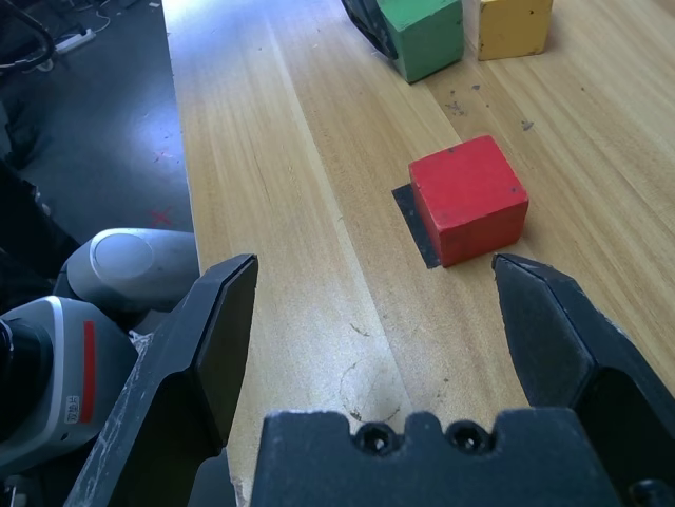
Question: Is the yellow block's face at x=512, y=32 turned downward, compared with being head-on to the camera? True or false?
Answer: true

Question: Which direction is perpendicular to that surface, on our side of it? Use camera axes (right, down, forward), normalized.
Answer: x=-0.03, y=0.88, z=-0.48

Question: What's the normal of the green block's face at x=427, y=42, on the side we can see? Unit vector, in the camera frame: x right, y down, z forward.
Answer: x=0.33, y=0.78, z=-0.53

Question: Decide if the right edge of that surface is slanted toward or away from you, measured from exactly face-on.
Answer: away

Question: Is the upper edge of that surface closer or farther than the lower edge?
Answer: closer

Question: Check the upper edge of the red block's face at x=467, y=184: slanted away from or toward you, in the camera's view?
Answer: away

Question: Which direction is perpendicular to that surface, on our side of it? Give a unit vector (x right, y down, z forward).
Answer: x=-0.25, y=-0.41, z=-0.88

